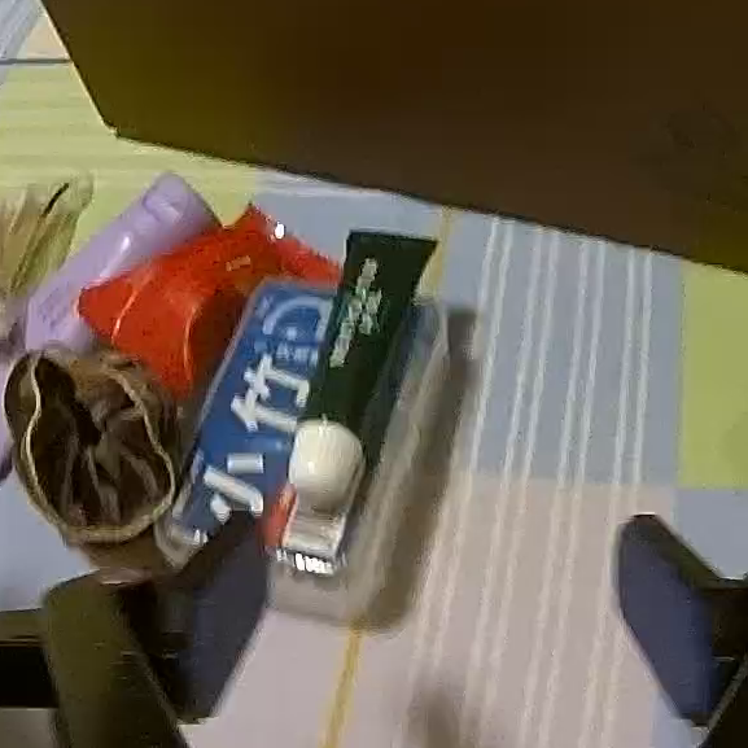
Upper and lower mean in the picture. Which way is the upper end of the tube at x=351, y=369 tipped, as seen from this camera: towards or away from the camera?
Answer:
Away from the camera.
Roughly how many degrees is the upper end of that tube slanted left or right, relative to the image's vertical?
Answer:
Right by 17°.
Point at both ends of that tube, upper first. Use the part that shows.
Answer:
x=394, y=228 and x=309, y=511
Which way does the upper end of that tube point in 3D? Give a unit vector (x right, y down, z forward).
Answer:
x=0.23, y=-0.80, z=0.56
